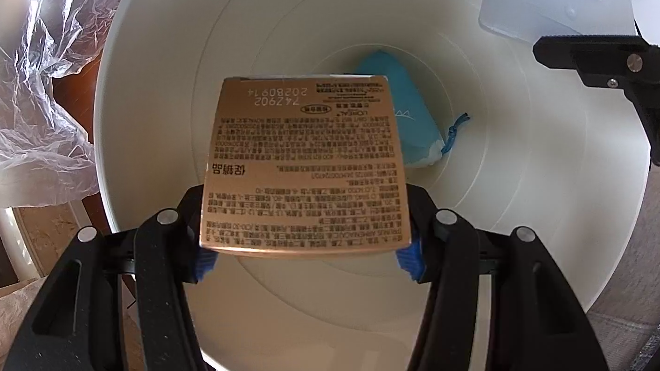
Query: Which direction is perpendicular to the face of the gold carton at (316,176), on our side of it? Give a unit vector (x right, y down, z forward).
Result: (0.07, -0.21, -0.98)
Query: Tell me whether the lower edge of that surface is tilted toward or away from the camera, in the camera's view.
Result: toward
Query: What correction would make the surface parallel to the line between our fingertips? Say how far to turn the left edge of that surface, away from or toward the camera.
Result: turn it 1 deg toward the camera
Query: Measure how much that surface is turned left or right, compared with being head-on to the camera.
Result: 2 deg right
